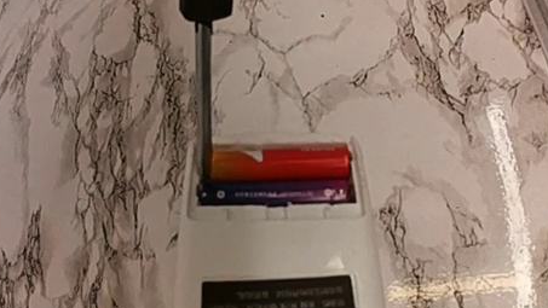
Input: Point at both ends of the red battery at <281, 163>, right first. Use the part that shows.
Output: <350, 161> and <211, 165>
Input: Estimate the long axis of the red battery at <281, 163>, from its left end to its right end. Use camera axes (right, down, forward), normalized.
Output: (1.00, -0.03, 0.03)
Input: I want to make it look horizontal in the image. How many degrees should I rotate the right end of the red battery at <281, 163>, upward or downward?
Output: Turn it downward by 2 degrees
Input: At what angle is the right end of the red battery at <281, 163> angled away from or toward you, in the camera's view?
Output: Away from me by 3 degrees
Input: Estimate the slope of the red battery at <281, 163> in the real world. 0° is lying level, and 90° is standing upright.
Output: 17 degrees
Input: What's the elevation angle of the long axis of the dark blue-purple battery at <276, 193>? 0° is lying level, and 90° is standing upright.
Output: 17 degrees
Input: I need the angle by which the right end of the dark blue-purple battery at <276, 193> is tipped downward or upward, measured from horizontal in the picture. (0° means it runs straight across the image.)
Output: Upward by 1 degree
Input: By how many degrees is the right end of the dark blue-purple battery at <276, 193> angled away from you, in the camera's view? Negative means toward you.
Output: 2
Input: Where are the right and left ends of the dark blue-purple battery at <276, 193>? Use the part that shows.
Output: <353, 192> and <198, 193>
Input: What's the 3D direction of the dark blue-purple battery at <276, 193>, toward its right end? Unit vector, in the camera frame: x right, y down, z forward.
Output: (1.00, -0.01, 0.02)
